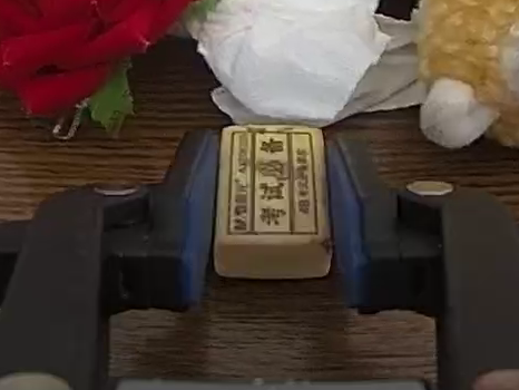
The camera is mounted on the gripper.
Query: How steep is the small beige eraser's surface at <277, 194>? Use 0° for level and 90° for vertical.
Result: 13 degrees
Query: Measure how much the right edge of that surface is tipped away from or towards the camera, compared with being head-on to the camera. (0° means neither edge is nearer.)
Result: 3 degrees towards the camera
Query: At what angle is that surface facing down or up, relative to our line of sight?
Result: 29 degrees up
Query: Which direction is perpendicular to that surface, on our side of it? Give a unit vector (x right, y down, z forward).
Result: [-0.06, -0.49, -0.87]
